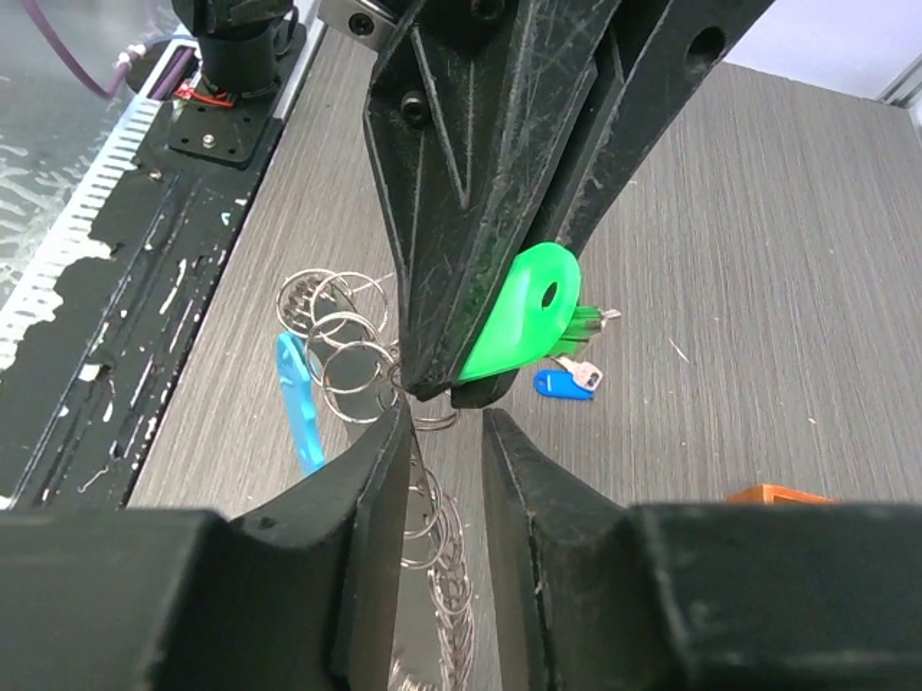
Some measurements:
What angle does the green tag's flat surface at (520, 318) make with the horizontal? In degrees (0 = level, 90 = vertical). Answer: 64°
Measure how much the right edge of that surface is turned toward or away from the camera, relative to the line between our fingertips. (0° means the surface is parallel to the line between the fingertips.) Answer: 53° toward
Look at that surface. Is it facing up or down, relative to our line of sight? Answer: up
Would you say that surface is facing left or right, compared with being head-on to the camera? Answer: left
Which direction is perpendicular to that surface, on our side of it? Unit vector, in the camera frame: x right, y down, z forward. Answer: [-0.80, -0.24, -0.55]
